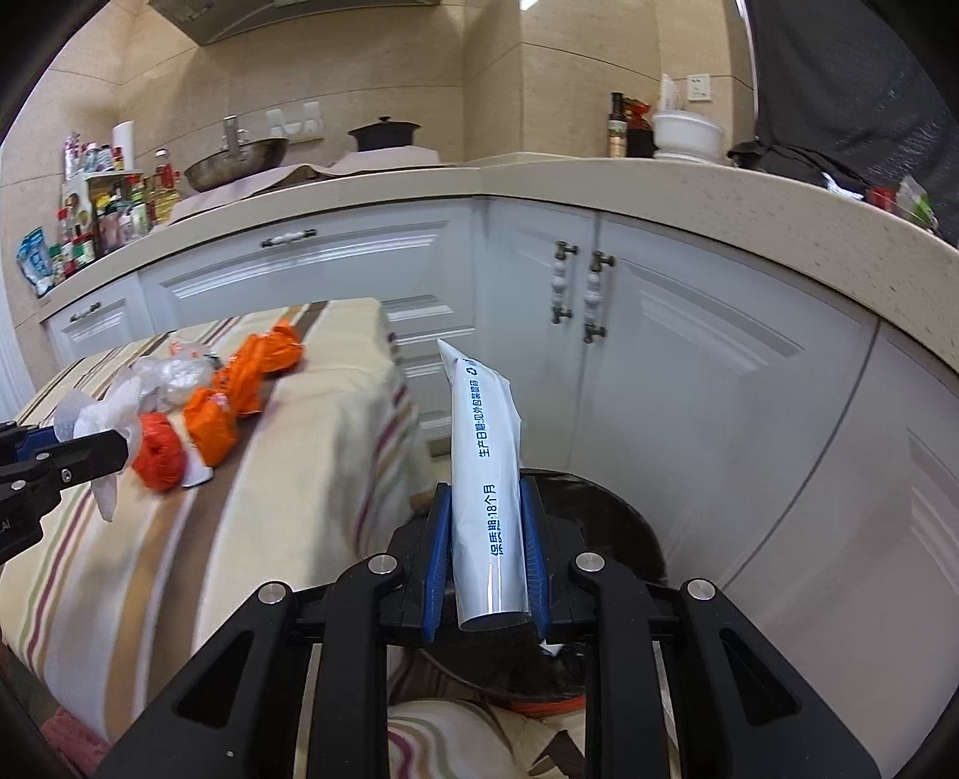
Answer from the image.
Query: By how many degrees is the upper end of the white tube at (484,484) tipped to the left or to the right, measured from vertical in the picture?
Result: Left by 2°
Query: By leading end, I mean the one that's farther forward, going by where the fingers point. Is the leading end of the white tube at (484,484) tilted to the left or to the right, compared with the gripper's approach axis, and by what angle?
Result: Left by 2°
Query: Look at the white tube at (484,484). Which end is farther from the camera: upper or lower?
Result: Upper
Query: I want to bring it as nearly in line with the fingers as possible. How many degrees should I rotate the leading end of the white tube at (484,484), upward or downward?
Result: Turn it down by 32°
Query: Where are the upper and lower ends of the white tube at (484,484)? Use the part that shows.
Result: (478,338) and (490,629)
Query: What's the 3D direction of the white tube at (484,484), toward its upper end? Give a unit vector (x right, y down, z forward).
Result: (-0.03, -0.70, 0.71)
